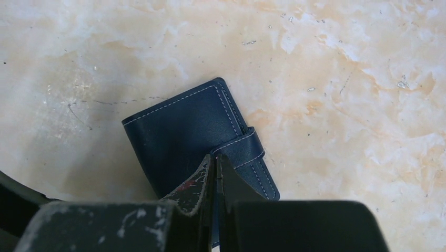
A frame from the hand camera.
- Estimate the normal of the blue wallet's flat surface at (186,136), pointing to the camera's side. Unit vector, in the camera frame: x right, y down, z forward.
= [0.15, 0.04, -0.99]
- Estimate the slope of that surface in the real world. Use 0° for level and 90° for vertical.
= 3°.
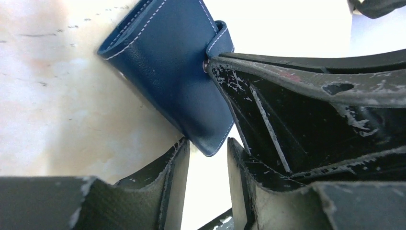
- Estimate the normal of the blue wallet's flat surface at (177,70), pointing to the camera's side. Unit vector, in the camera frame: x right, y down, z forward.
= [0.74, 0.17, -0.65]
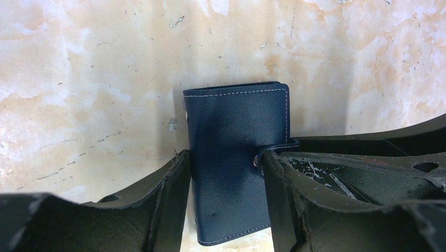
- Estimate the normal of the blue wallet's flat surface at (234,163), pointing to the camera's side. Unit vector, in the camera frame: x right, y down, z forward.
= [0.33, 0.17, -0.93]
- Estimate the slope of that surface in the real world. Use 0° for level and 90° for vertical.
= 3°.
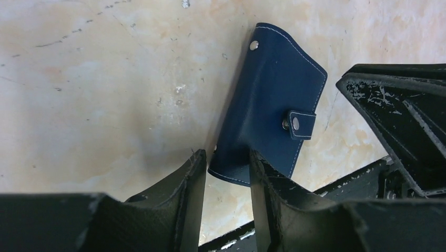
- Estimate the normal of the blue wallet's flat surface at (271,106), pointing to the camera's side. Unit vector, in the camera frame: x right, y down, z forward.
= [0.53, 0.19, -0.82]
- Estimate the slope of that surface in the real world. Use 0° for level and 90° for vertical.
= 2°.
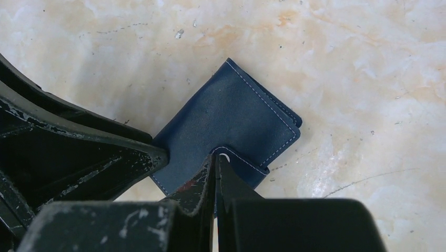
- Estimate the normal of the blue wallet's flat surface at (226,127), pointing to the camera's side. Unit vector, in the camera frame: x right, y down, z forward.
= [-0.21, 0.00, -0.98]
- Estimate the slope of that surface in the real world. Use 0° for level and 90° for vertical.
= 1°.
